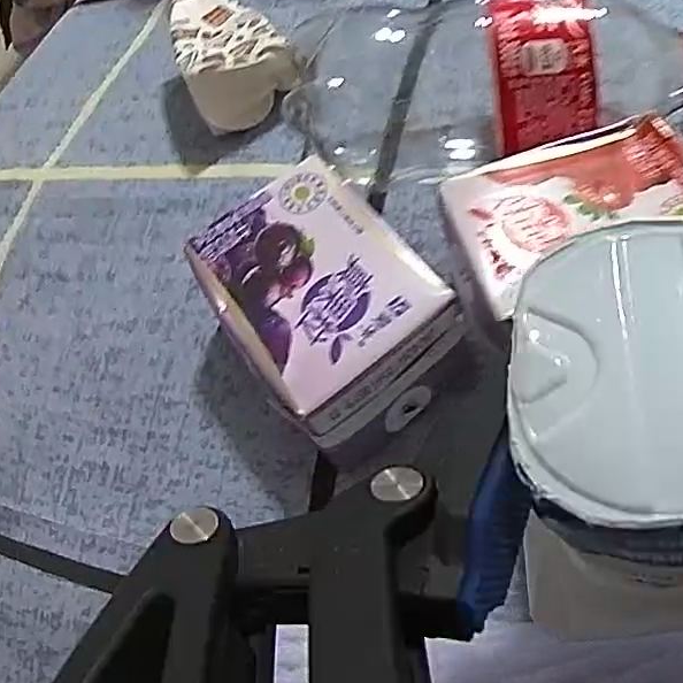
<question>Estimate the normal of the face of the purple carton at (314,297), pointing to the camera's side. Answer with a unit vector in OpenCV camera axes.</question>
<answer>x=-0.29, y=-0.48, z=-0.83</answer>
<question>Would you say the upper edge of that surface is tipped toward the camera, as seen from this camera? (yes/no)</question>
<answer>no</answer>
